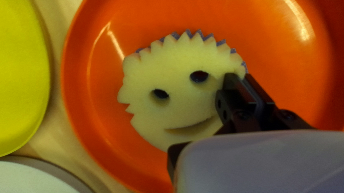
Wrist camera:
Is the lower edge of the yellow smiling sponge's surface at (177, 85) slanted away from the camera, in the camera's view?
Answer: Yes.
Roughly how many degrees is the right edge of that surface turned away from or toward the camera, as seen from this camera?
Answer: Toward by 6°.
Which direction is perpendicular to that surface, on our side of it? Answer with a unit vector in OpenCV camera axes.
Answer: (-0.11, 0.49, -0.87)
